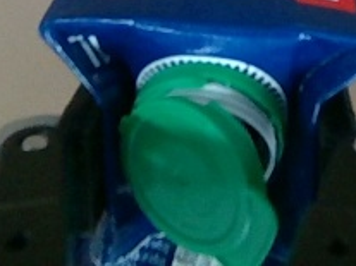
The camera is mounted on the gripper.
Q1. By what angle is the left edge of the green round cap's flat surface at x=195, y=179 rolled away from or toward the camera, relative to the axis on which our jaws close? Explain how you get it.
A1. Normal (right, down, forward): x=-0.41, y=0.49, z=-0.77
Line between the fingertips: x=0.99, y=0.01, z=-0.12
Result: 18° away from the camera

